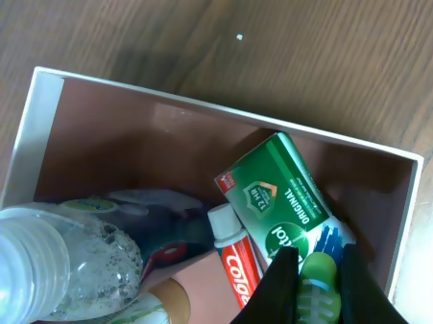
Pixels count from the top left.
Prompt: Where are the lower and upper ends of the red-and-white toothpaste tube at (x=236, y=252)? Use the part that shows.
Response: (x=254, y=302) and (x=219, y=205)

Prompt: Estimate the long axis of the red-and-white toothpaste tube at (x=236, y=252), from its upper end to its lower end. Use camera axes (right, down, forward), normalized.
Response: [0.32, 0.94, -0.06]

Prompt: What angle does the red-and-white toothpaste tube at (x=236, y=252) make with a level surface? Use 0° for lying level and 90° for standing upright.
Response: 6°

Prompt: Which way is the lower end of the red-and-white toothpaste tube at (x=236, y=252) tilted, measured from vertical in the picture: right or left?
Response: right

